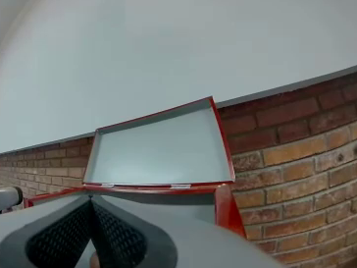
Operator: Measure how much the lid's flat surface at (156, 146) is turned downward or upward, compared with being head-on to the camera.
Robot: 19 deg upward
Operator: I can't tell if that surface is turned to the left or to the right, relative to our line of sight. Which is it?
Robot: to the left
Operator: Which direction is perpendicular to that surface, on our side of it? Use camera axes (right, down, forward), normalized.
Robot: (-0.21, -0.37, -0.90)
